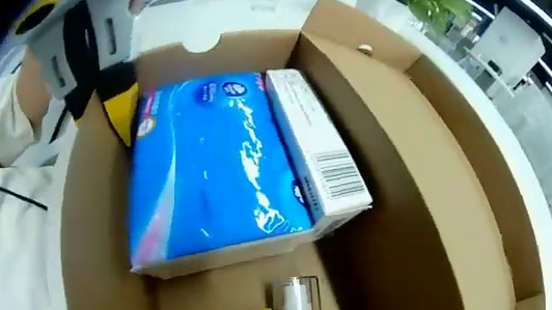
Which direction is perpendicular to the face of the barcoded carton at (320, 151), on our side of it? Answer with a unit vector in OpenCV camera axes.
(0.06, -0.59, -0.81)

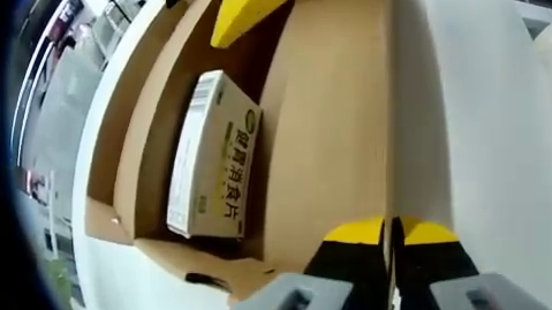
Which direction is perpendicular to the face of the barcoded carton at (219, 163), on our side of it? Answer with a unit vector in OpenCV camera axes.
(0.86, 0.01, -0.52)

